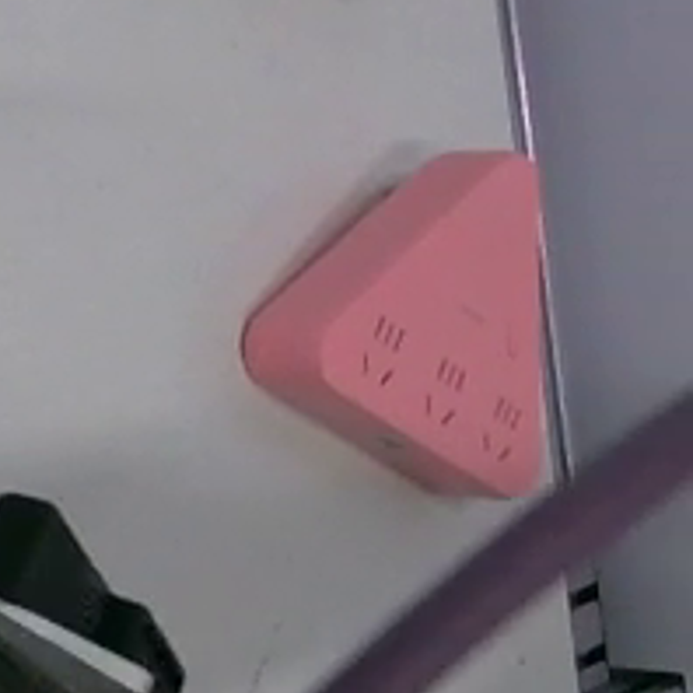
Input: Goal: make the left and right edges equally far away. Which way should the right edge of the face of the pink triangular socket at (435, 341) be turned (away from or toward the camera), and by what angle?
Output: turn it toward the camera by 58 degrees
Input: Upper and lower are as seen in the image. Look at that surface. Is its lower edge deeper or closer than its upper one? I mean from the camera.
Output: deeper
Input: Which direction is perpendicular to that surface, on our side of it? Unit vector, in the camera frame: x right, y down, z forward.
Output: x=0.82, y=0.08, z=-0.57
